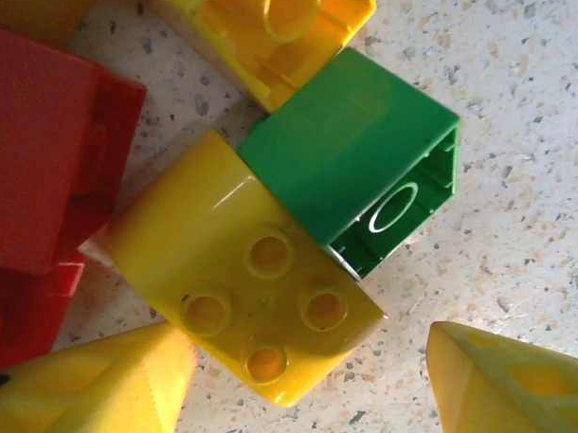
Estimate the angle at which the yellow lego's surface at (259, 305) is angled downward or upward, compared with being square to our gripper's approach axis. Up by 16°
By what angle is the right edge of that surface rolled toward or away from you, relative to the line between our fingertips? Away by 11°
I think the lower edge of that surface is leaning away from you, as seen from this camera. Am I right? Yes
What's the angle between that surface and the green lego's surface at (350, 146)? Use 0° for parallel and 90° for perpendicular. 41°
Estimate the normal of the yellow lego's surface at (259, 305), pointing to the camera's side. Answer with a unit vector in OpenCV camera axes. [0.13, 0.22, -0.97]
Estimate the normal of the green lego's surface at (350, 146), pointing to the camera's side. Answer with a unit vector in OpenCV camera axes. [-0.29, -0.33, -0.90]
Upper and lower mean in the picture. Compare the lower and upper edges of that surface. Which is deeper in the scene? Upper
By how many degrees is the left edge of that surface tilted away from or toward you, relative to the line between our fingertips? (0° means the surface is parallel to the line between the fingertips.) Away by 14°
